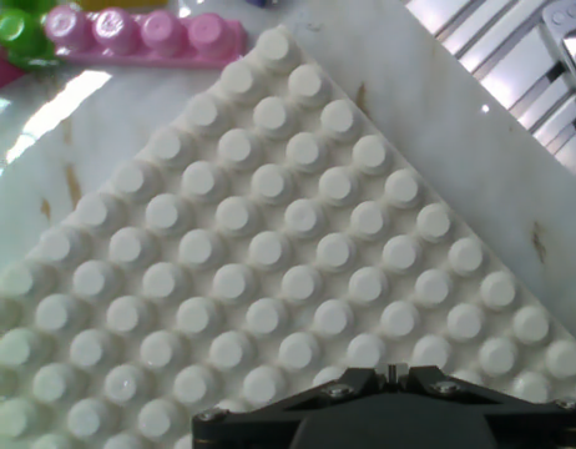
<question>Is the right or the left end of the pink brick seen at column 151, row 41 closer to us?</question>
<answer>The right end.</answer>
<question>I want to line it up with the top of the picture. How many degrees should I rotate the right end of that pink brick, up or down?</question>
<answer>Turn it 3° up.</answer>
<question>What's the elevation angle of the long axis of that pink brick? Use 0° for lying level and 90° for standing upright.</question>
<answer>2°.</answer>
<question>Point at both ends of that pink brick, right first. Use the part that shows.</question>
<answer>column 245, row 47 and column 46, row 35</answer>
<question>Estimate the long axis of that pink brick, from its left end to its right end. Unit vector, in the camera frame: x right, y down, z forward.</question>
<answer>(0.98, 0.06, -0.19)</answer>
